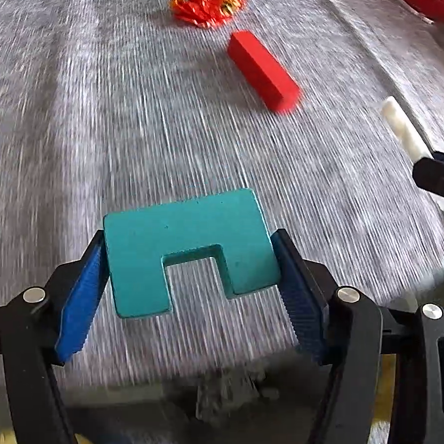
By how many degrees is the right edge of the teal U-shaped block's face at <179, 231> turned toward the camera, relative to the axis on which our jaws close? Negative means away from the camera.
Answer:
-2
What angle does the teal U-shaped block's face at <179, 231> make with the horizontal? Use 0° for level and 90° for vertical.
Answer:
3°.
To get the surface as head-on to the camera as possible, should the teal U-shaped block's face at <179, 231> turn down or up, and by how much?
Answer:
Turn it down by 18°.
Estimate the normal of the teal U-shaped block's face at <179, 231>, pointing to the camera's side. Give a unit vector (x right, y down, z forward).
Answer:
[0.14, -0.34, -0.93]
